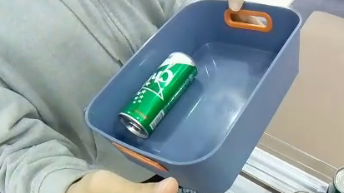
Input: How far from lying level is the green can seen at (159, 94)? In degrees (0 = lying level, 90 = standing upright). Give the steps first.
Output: Ends: upper (190, 57); lower (130, 131)
Axis, lower to upper (right, down, forward): [0.56, -0.71, 0.44]
Up: [-0.29, -0.61, -0.74]
Result: 3°.
